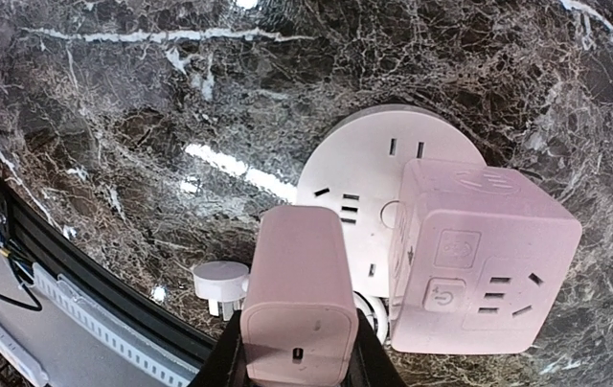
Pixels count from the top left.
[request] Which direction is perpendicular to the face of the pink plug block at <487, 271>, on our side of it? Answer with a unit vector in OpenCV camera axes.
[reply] [-0.19, 0.33, -0.93]
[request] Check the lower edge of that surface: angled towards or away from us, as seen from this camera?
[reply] away from us
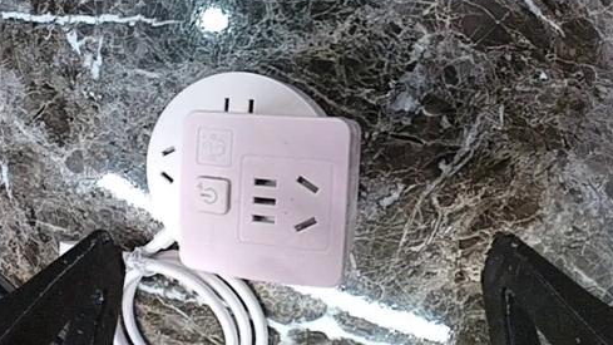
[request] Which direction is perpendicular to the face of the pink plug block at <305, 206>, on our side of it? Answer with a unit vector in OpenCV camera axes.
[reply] [-0.16, 0.09, -0.98]
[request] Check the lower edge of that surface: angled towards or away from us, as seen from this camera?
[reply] away from us
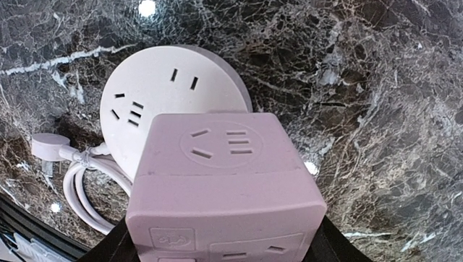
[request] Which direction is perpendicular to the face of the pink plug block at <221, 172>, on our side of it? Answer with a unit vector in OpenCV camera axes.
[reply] [0.06, -0.83, -0.55]
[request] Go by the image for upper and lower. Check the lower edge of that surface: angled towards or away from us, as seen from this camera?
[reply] towards us
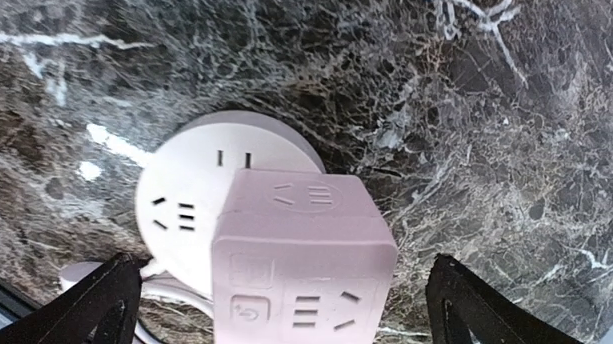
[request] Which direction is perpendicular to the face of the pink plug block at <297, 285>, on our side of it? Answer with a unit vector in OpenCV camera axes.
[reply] [0.08, 0.33, -0.94]
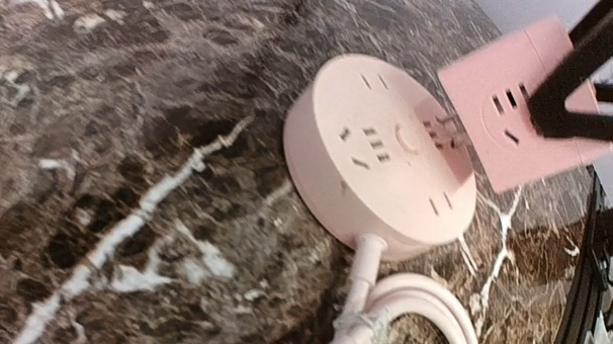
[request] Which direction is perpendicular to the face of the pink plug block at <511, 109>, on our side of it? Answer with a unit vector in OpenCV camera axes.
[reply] [-0.52, 0.33, -0.79]
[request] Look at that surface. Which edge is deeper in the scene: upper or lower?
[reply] the lower edge
